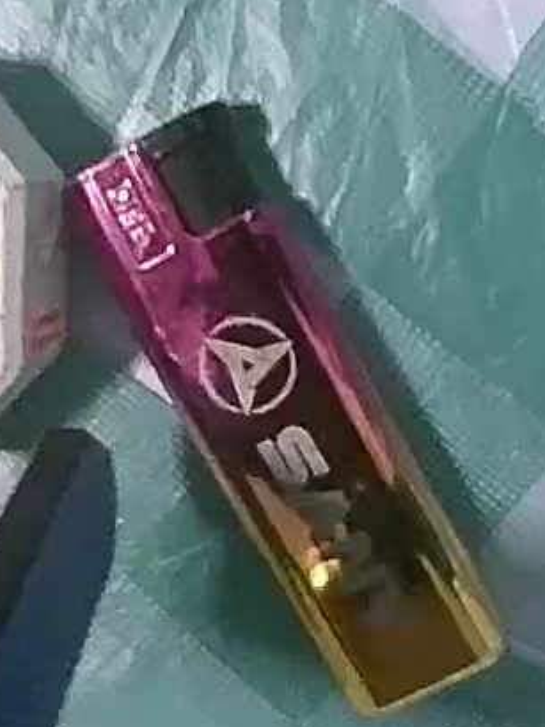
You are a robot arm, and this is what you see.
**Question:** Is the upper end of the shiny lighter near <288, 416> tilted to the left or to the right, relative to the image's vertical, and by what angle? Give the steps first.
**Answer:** Ends: upper <145, 134>; lower <439, 691>
Result: to the left by 28°

